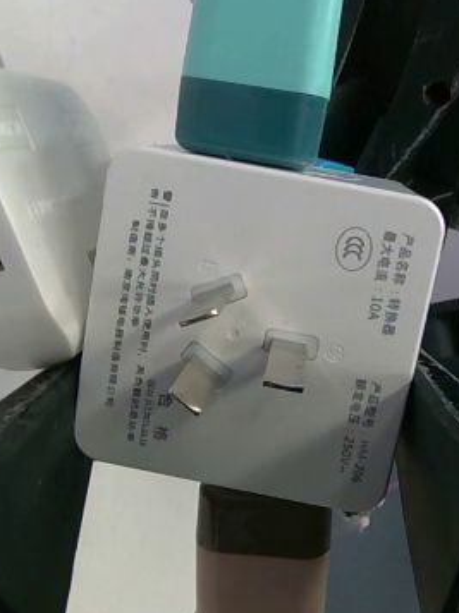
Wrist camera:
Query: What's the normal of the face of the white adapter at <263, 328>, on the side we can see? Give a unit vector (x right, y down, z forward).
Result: [-0.13, 0.19, -0.97]
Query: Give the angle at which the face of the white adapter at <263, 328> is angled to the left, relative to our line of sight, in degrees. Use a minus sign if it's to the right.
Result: 5
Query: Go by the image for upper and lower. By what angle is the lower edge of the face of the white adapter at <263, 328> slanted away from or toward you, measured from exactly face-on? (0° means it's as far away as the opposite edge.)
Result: 13° away
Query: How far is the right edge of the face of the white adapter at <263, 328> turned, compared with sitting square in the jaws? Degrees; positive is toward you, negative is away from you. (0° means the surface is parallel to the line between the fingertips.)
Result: 3
